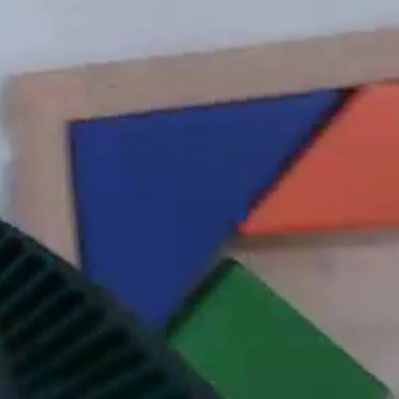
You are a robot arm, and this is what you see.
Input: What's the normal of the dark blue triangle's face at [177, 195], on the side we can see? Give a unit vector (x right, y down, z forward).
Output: (0.16, 0.06, -0.99)
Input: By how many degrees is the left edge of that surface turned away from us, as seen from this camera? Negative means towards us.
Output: -8
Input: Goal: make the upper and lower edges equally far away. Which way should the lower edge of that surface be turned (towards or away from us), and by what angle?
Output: turn it 3 deg towards us
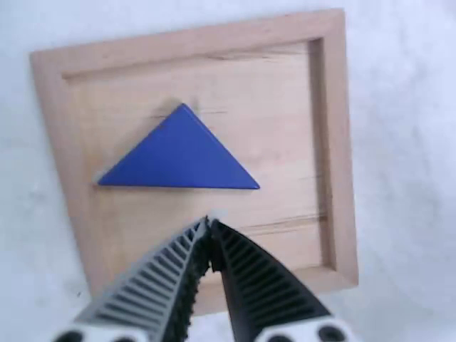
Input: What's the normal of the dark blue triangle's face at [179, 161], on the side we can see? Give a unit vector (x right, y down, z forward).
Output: (0.05, 0.18, -0.98)
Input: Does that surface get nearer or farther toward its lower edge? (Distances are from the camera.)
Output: farther
